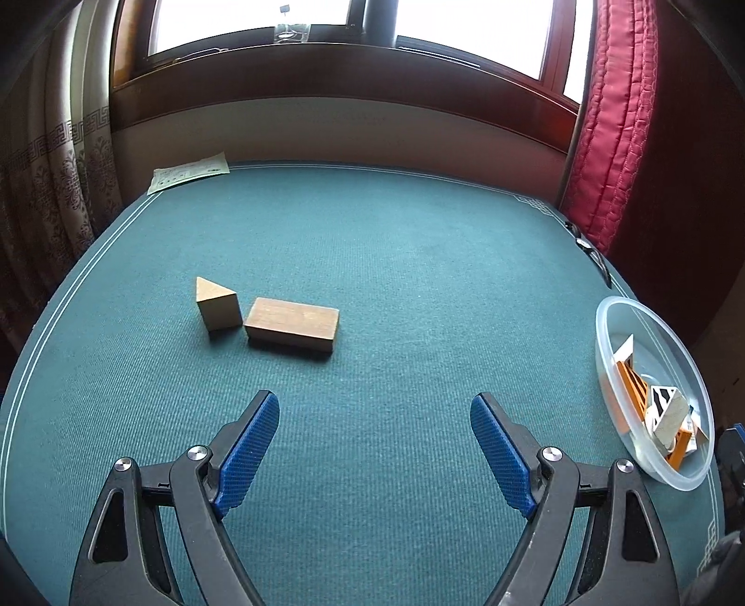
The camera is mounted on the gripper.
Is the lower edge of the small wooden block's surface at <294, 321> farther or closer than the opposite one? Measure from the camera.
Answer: closer
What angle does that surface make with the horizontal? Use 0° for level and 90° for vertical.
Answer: 0°
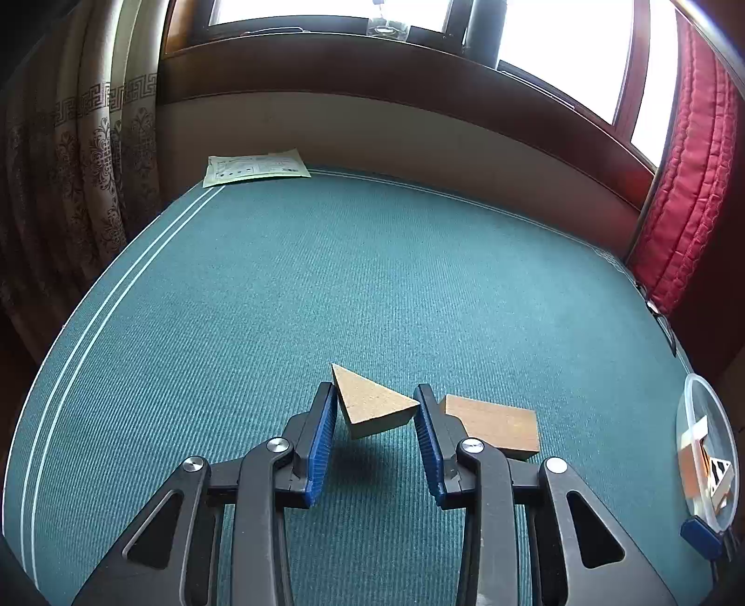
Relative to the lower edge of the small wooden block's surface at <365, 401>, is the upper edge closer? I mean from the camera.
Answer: no
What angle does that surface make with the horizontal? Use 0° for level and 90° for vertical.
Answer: 13°
